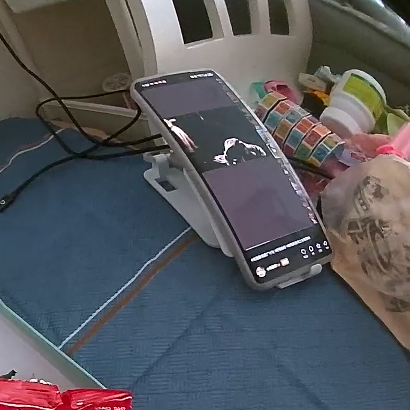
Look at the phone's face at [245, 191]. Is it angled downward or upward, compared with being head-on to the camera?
upward
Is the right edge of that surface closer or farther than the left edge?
farther
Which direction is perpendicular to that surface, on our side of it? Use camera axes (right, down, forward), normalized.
(0.27, -0.39, -0.88)
